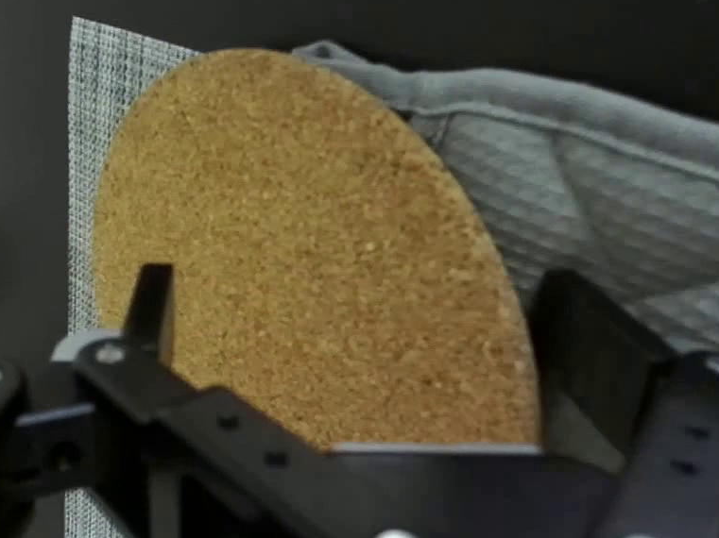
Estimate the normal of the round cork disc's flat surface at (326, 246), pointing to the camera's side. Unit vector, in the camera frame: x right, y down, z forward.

[-0.57, 0.22, -0.79]

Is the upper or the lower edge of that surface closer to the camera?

The upper edge

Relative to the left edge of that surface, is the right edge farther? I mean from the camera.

No

